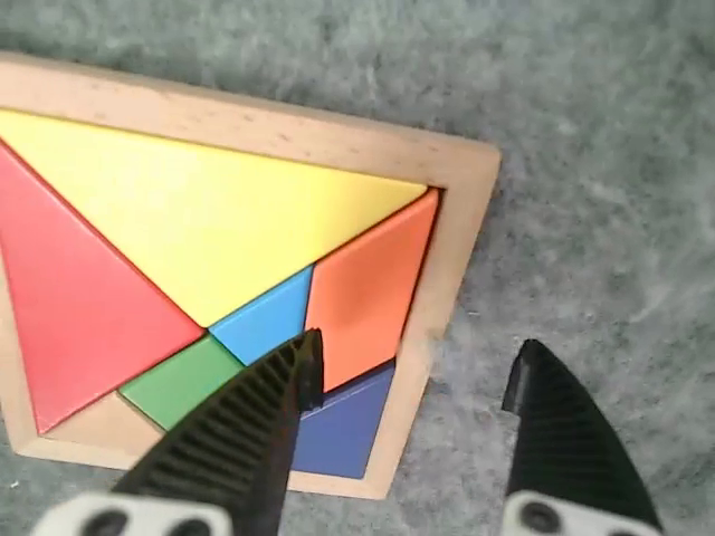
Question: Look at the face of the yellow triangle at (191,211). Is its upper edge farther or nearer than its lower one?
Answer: Nearer

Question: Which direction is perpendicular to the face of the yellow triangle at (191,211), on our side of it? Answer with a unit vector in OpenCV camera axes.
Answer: (-0.04, 0.47, -0.88)

